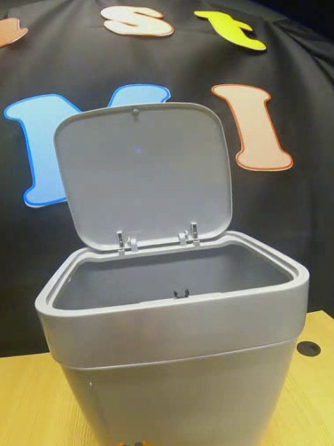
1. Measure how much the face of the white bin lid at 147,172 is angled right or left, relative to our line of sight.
Right by 4 deg
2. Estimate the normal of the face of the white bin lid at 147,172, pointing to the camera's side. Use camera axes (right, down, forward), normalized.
x=0.13, y=0.23, z=-0.96
